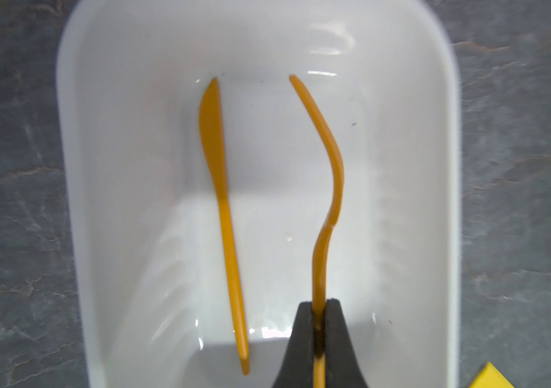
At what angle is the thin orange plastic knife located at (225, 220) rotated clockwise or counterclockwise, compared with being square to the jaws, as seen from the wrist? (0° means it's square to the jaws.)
7° counterclockwise
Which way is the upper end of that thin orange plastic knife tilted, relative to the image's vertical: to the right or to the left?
to the left
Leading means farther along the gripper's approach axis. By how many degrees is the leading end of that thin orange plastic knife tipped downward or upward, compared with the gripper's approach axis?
68° upward
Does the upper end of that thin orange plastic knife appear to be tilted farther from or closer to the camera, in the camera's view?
closer to the camera
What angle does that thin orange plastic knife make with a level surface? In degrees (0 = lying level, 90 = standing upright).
0°
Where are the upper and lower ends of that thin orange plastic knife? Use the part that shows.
(204, 77) and (247, 374)
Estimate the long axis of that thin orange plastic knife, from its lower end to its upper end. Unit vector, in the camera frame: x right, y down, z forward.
x=-0.13, y=-0.99, z=-0.07
